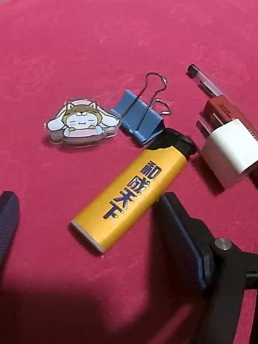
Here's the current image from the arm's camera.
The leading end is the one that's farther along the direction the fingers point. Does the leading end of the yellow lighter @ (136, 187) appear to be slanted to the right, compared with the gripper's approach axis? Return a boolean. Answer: true
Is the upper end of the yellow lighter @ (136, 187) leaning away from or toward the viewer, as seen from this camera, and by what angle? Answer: 25° away from the viewer
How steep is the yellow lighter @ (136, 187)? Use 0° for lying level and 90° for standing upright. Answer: 0°
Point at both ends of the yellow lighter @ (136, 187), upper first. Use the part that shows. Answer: (182, 133) and (86, 239)
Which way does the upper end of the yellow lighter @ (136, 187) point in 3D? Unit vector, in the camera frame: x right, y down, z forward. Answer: [0.63, -0.66, 0.41]
